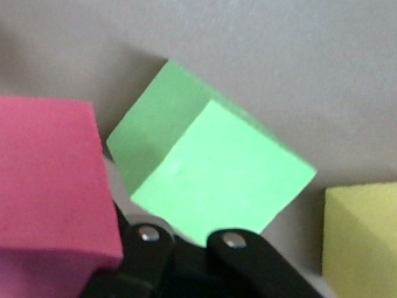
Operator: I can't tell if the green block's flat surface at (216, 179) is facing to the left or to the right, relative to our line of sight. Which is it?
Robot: to the right
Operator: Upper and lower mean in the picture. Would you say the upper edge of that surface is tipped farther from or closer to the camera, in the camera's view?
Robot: closer to the camera
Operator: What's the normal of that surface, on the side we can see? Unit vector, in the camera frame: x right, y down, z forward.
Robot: x=0.30, y=0.46, z=-0.84
